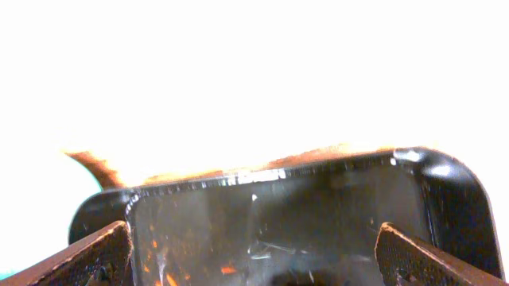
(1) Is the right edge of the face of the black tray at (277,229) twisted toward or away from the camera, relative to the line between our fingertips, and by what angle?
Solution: Toward by 10 deg.
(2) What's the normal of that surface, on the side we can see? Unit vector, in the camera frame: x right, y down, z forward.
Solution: (-0.17, 0.01, -0.99)
